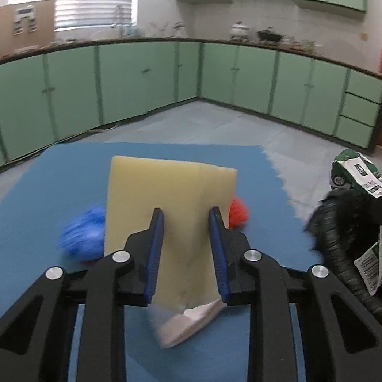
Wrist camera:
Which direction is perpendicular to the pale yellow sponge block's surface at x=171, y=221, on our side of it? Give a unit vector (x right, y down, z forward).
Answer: (-0.40, -0.04, -0.91)
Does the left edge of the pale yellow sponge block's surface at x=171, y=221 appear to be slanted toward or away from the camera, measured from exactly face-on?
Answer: Away from the camera
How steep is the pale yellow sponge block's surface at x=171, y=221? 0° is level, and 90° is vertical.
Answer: 54°
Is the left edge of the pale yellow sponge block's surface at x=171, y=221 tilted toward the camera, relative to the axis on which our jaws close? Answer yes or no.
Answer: No
